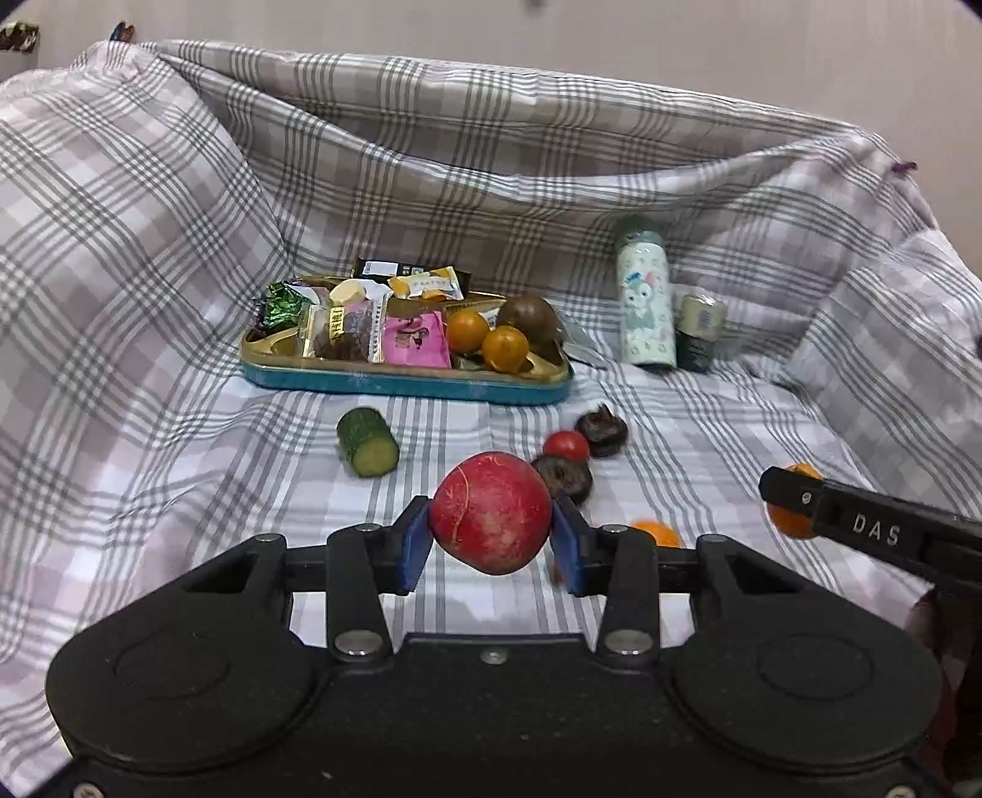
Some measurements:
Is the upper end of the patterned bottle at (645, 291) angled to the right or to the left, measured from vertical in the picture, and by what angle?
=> to the left by 5°
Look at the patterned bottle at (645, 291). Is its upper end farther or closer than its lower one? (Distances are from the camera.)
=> farther
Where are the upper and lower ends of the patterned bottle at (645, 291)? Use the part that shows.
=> (638, 216) and (650, 367)
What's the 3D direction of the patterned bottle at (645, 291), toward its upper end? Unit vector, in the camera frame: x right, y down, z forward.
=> x=0.04, y=-0.98, z=0.19
